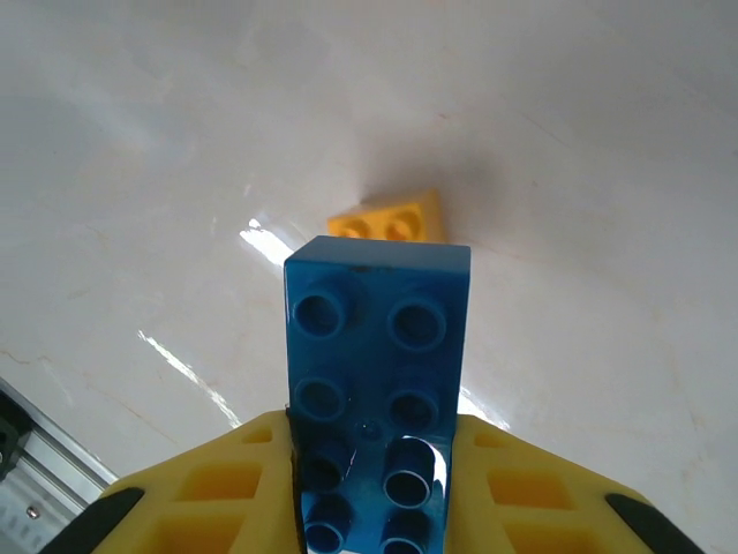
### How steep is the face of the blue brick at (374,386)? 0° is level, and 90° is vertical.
7 degrees.

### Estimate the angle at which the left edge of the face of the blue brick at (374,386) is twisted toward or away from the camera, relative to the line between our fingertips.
10 degrees away.

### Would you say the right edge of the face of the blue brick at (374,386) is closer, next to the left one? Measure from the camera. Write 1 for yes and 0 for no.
1

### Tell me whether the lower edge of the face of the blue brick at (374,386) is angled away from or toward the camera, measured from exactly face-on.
Away.

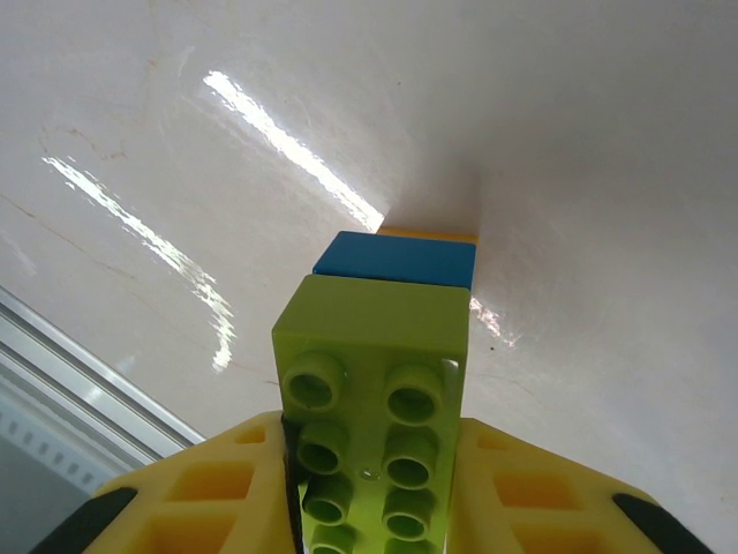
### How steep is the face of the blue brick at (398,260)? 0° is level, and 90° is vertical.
88 degrees.

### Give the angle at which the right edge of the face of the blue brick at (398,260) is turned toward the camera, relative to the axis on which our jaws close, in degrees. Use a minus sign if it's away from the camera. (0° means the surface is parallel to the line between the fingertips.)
-1

